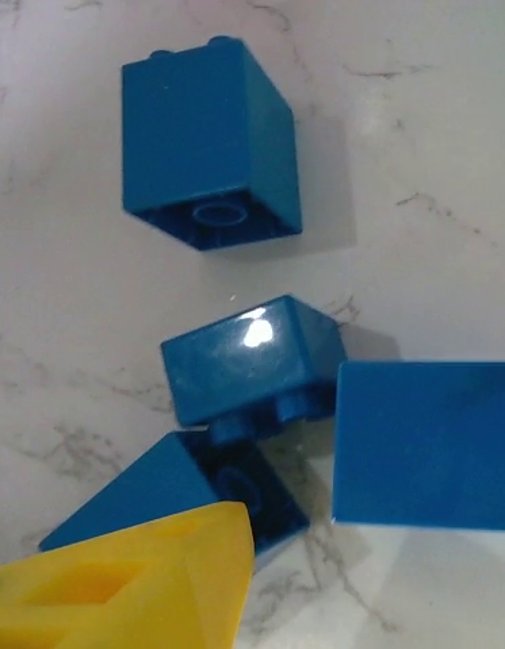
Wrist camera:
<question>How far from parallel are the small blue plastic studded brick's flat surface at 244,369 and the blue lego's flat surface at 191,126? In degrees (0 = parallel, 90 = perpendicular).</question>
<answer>1°</answer>
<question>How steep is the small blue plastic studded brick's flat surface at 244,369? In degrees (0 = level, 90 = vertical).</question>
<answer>1°</answer>
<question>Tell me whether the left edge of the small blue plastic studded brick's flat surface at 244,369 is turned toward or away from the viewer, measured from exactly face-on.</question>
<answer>away from the viewer</answer>
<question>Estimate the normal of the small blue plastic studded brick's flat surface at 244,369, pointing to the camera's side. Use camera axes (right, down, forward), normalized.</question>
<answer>(-0.45, -0.18, -0.87)</answer>
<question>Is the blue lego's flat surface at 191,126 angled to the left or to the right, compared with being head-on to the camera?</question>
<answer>to the left</answer>
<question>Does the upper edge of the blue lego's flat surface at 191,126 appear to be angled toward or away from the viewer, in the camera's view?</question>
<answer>away from the viewer</answer>
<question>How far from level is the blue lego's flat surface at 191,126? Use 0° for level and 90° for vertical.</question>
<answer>1°</answer>
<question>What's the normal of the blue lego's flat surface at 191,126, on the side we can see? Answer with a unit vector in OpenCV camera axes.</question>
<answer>(-0.46, -0.19, -0.87)</answer>
